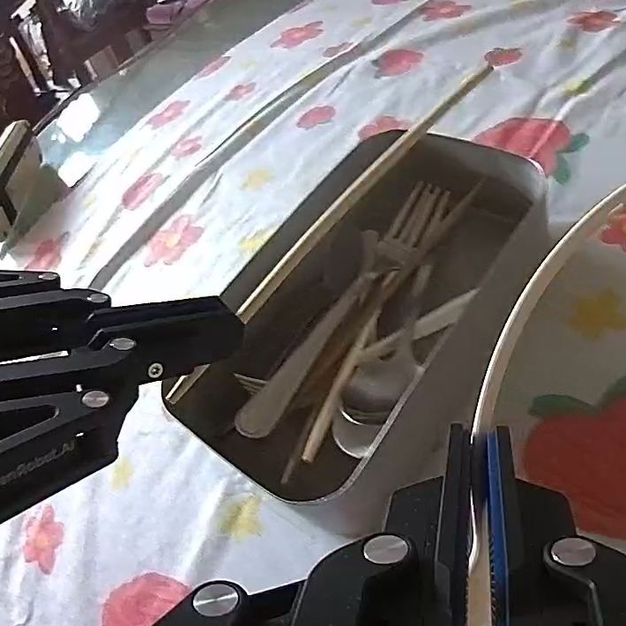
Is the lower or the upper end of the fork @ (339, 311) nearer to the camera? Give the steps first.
Ends: upper (439, 187); lower (245, 438)
Axis, lower to upper (right, down, forward): [0.56, -0.68, 0.47]
Result: Lower.
